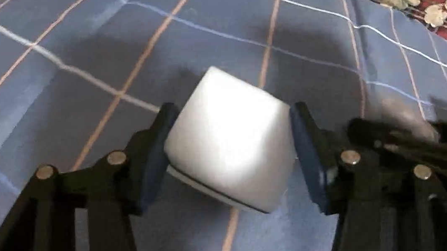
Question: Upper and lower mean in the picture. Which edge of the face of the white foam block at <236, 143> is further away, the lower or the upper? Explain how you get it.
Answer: Normal (right, down, forward): (0.23, -0.29, -0.93)
Result: the upper edge

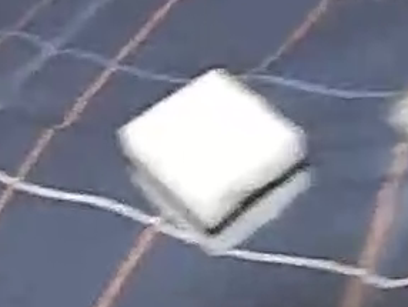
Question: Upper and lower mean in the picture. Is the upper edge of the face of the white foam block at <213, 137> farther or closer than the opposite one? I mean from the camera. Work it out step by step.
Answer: Normal (right, down, forward): (-0.24, -0.63, -0.74)
Result: farther

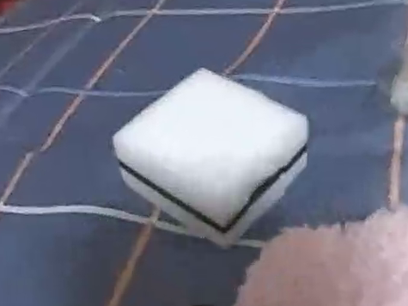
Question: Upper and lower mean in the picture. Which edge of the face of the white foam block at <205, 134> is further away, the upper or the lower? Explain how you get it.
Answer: Normal (right, down, forward): (-0.14, -0.62, -0.77)
Result: the upper edge

